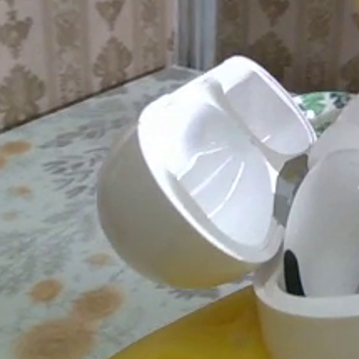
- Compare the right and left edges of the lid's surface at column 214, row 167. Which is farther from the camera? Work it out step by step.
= Normal (right, down, forward): x=0.61, y=-0.57, z=-0.55
Result: Right.
